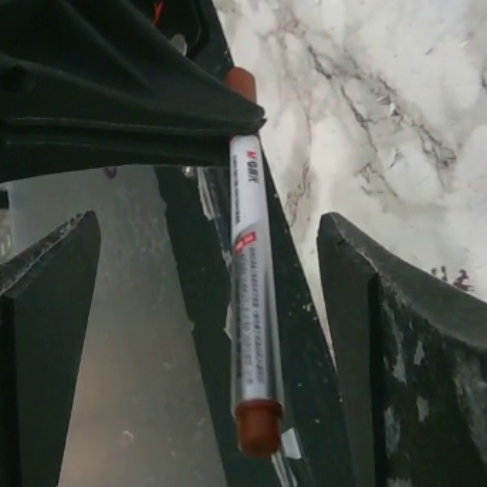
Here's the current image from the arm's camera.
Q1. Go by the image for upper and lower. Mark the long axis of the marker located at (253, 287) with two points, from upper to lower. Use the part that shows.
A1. (245, 135) and (261, 458)

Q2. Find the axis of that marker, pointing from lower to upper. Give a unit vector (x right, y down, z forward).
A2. [-0.03, -0.75, 0.66]

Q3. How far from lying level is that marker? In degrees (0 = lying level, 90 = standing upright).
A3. 24°

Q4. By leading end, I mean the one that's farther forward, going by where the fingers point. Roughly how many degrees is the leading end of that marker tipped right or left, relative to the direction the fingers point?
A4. 0°

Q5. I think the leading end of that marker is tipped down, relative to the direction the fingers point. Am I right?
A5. yes

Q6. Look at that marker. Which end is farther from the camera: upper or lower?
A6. upper

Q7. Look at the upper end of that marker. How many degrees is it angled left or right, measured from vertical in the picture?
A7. 3° left

